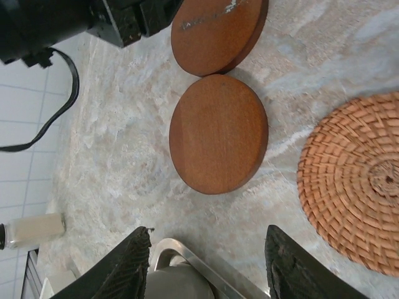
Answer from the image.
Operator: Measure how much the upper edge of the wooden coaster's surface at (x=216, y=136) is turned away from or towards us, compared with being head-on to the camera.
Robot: Away from us by 6°
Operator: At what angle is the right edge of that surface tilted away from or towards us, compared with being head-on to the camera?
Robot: Towards us by 38°
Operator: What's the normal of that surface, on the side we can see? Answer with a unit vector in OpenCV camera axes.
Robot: (-0.66, -0.04, -0.75)
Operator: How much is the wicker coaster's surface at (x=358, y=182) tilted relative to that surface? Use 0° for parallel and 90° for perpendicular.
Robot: 1°
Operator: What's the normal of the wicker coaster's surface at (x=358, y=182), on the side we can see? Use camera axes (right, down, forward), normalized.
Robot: (-0.65, -0.03, -0.76)
